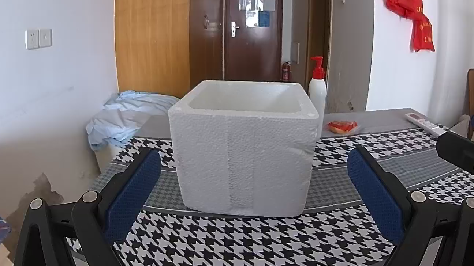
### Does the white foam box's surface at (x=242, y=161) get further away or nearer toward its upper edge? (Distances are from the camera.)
nearer

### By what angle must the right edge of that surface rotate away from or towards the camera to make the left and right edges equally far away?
turn it away from the camera by 6°

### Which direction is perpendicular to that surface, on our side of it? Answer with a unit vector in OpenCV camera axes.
x=-0.11, y=0.44, z=-0.89

